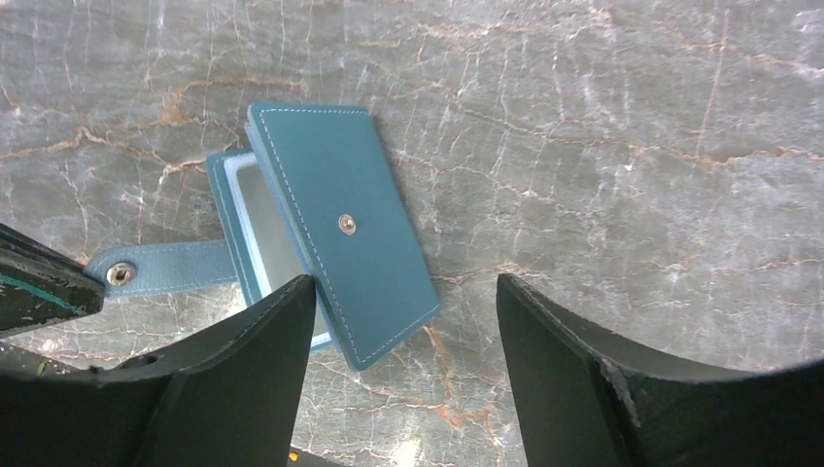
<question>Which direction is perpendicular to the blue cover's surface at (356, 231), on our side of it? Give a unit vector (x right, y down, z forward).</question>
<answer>[0.80, -0.30, -0.53]</answer>
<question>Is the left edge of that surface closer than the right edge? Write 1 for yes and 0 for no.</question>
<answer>1</answer>
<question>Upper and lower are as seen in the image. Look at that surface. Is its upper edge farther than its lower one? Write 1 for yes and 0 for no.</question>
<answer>1</answer>
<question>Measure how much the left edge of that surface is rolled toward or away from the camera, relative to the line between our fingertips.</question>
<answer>53 degrees toward</answer>
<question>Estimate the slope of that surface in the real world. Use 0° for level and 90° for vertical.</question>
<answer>56 degrees</answer>
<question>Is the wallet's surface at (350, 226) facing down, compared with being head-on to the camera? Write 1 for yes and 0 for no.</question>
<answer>0</answer>
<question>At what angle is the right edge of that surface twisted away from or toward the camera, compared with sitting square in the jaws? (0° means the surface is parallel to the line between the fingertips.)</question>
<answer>53 degrees away</answer>
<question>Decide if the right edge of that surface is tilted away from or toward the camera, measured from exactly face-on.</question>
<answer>Away</answer>
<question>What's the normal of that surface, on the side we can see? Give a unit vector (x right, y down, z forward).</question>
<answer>[0.79, -0.30, -0.53]</answer>
